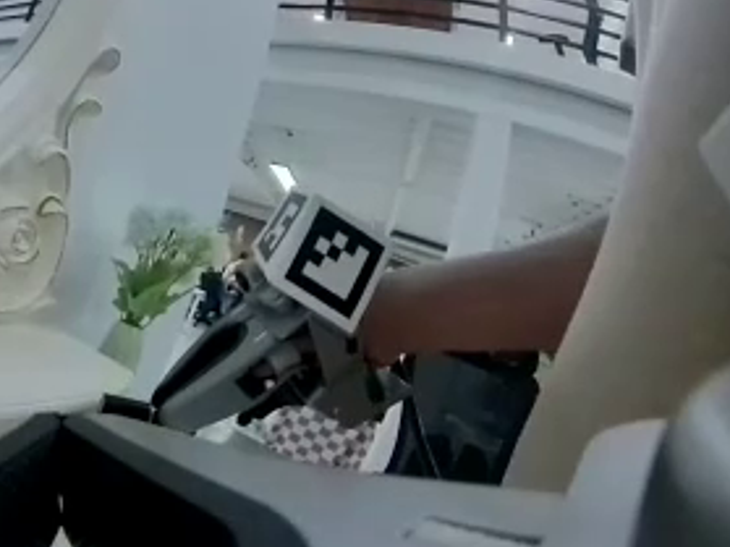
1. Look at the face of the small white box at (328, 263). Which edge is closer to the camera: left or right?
Left.
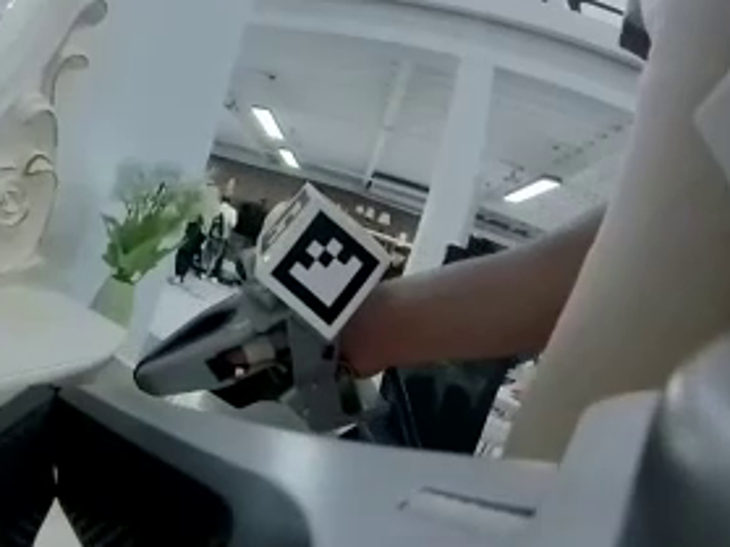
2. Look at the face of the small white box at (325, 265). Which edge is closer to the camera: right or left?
Left.
